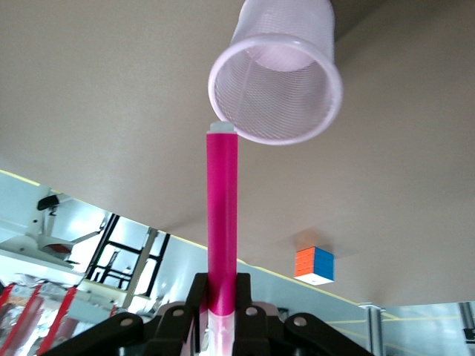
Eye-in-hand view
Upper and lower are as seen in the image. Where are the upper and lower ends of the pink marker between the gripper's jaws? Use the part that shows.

(224,121) and (220,355)

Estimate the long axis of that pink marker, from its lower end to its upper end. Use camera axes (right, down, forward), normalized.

x=0.02, y=-0.99, z=-0.14

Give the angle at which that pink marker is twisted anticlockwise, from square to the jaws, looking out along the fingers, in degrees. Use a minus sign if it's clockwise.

-3

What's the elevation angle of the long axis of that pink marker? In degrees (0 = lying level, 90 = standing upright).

48 degrees

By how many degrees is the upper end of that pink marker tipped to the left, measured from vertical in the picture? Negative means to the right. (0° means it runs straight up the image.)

-1

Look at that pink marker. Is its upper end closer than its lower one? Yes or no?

yes

